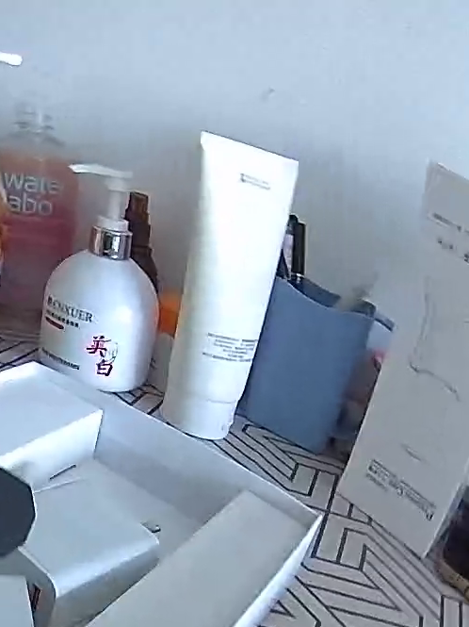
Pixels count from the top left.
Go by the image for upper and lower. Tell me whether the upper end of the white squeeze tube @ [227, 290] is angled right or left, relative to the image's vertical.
Right.
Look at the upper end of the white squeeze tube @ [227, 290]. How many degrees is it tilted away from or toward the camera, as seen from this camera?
Toward by 9°.
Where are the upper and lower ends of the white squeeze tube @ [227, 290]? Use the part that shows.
[248, 144] and [194, 435]
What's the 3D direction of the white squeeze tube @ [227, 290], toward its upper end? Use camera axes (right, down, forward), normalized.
(0.26, -0.95, -0.18)
